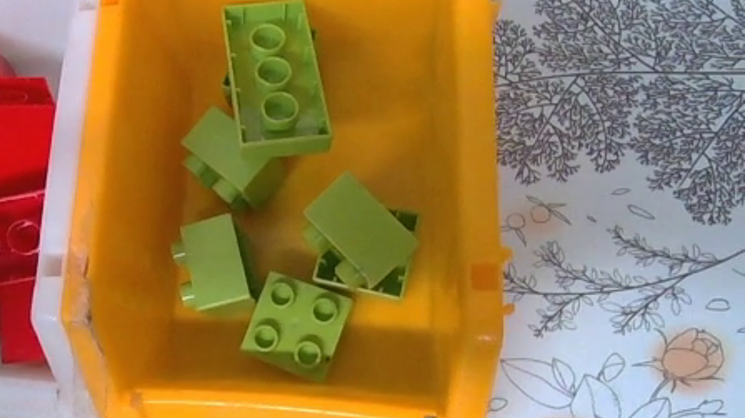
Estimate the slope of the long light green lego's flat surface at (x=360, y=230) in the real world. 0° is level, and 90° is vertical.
5 degrees
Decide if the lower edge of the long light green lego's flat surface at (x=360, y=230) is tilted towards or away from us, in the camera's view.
towards us
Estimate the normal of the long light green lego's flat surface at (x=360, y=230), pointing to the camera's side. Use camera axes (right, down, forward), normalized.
[0.02, -0.18, -0.98]
